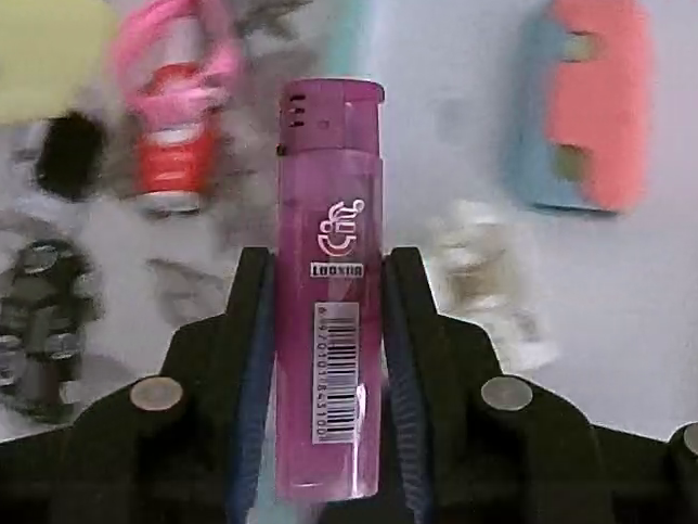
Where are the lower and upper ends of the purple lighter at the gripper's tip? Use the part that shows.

<328, 507> and <330, 78>

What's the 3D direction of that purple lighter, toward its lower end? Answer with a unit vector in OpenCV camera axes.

x=0.00, y=1.00, z=0.01

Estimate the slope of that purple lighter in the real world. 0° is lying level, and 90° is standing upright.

9 degrees

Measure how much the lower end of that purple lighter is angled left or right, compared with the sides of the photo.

0 degrees

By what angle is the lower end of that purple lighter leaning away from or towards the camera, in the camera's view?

3 degrees away from the camera

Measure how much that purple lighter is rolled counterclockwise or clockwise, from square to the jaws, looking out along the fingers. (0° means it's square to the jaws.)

0 degrees

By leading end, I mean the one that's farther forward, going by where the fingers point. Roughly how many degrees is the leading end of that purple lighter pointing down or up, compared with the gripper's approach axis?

61 degrees up

